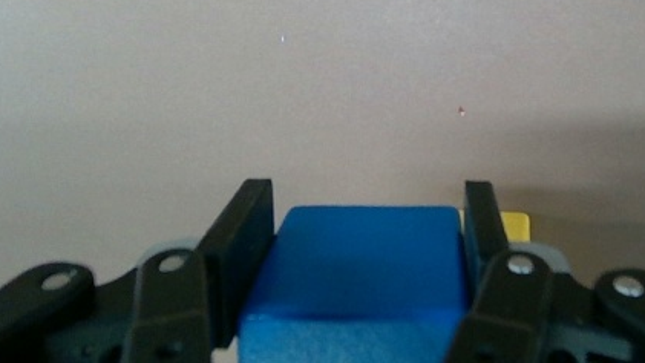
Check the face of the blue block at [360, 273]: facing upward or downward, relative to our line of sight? up
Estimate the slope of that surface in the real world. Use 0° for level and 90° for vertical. 80 deg
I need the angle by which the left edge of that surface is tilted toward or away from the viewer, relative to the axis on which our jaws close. 0 deg
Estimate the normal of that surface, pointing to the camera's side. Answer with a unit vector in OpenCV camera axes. x=-0.04, y=-0.92, z=-0.40
